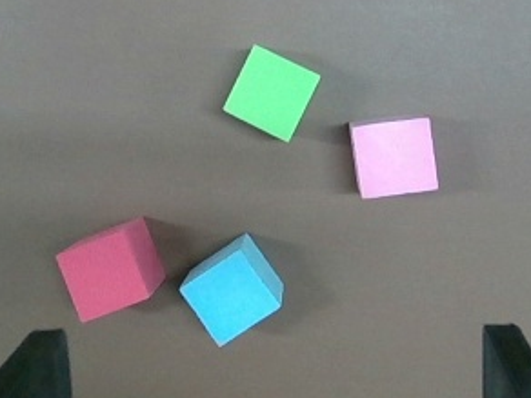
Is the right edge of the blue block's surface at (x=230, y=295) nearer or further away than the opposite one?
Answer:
Nearer.
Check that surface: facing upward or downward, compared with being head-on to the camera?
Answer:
Down.
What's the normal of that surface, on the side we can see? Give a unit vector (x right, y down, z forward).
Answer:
(-0.10, 0.16, -0.98)
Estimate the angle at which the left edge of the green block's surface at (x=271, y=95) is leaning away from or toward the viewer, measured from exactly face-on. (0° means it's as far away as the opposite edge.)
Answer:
6° away.
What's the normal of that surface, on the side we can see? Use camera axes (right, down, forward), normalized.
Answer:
(-0.11, 0.14, -0.98)
